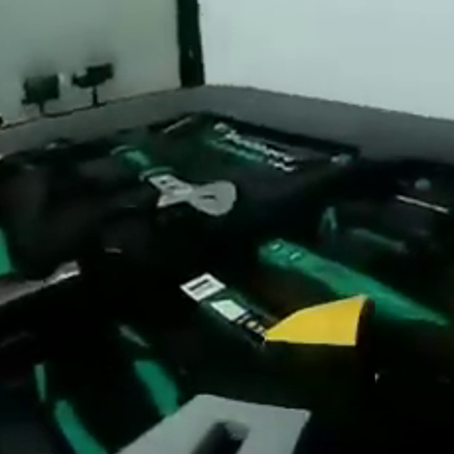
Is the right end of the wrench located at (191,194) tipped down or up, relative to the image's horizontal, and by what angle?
down by 10 degrees
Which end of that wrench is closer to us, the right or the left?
the right end
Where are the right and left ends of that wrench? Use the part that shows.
(235,201) and (147,186)
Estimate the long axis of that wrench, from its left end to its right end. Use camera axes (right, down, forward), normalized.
(0.80, 0.13, -0.58)
